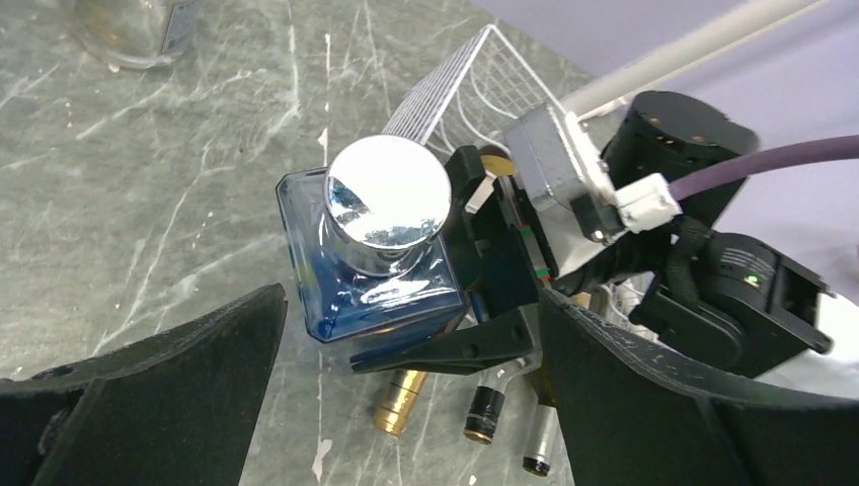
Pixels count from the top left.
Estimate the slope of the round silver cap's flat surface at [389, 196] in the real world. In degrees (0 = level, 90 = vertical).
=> 20°
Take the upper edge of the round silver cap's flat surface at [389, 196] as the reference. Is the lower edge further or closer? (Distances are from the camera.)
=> Closer
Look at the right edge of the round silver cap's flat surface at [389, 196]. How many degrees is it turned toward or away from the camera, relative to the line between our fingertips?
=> 17° away from the camera
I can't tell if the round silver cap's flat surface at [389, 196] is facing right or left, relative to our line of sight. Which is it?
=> Right
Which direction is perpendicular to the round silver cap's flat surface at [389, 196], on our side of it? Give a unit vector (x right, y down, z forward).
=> [0.29, -0.27, -0.92]
